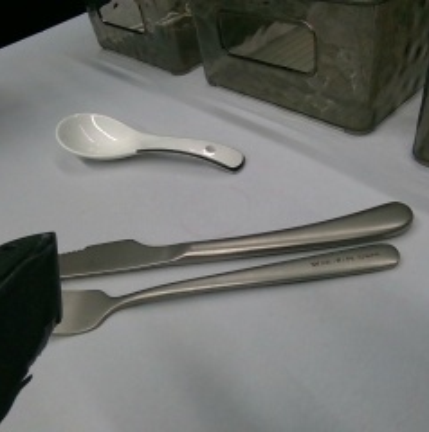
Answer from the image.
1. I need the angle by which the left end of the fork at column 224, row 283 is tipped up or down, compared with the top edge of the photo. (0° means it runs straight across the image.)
Down by 10 degrees.
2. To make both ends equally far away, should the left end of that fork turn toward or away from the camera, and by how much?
Turn it toward the camera by 7 degrees.
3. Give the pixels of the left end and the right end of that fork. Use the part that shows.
column 50, row 312 and column 399, row 253
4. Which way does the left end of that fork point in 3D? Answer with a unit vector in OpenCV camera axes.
[-0.98, 0.19, 0.10]
